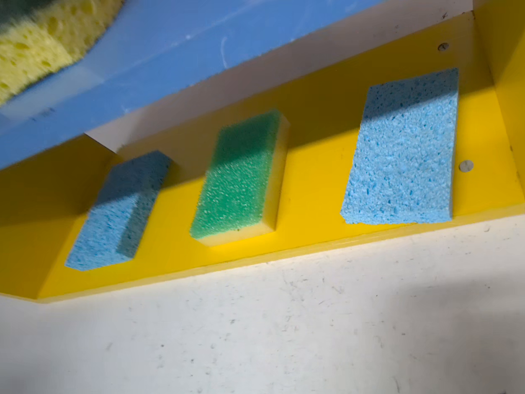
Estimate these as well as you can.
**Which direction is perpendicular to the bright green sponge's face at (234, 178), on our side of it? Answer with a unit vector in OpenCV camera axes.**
x=-0.61, y=-0.52, z=-0.60

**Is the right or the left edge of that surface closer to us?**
The right edge.

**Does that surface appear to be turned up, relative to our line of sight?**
Yes.

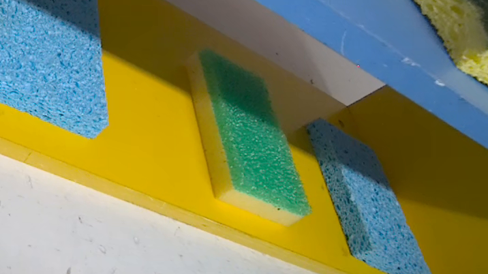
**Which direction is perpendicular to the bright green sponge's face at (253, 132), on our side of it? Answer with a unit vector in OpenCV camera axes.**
x=0.74, y=-0.49, z=-0.46

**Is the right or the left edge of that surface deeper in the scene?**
The right edge.

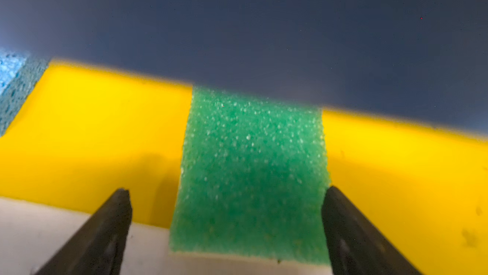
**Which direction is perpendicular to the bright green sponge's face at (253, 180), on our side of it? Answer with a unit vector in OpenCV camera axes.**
x=0.13, y=-0.32, z=-0.94

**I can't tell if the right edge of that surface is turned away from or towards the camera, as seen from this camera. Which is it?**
Away from the camera.

